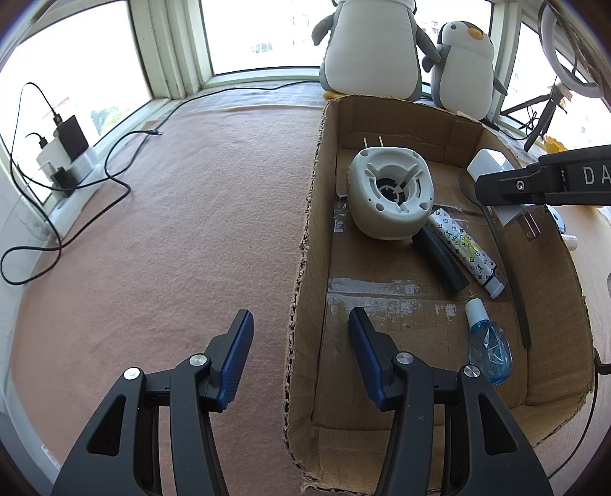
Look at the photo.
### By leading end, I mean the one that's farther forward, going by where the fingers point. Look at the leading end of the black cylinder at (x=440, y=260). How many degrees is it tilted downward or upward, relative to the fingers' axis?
upward by 41°

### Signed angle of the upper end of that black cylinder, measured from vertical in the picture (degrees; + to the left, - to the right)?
35

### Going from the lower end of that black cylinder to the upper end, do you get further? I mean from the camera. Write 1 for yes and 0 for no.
1

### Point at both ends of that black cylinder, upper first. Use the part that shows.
(x=418, y=230) and (x=460, y=291)

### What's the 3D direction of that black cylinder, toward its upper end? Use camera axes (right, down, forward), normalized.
(-0.38, -0.76, 0.52)

